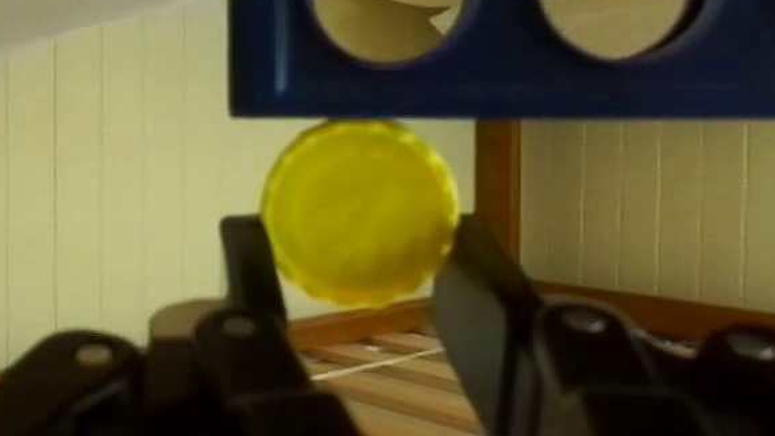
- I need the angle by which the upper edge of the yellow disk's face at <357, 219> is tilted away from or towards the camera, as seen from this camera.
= Towards by 7 degrees
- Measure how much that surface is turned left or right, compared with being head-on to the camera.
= Right by 6 degrees
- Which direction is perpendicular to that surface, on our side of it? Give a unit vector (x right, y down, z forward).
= [0.13, 0.11, -0.99]
